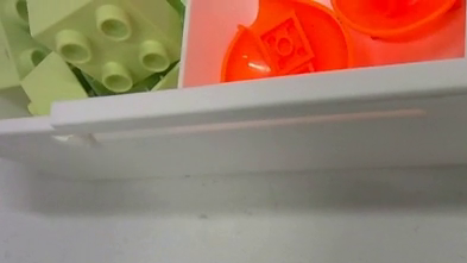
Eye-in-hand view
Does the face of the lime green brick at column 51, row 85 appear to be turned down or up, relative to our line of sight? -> up
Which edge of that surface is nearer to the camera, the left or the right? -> right
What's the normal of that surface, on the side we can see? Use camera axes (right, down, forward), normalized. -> (-0.42, -0.33, -0.84)
